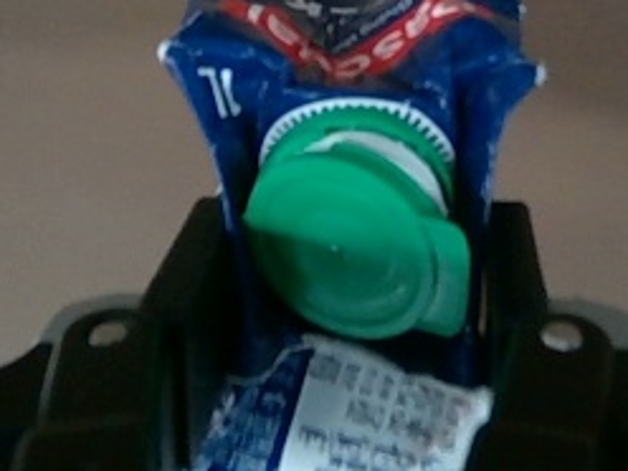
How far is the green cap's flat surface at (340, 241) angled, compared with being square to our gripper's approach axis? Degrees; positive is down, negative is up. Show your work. Normal (right, down, forward): [-0.32, 0.51, -0.80]
Fingers: [0.10, -0.43, 0.90]
Result: 6
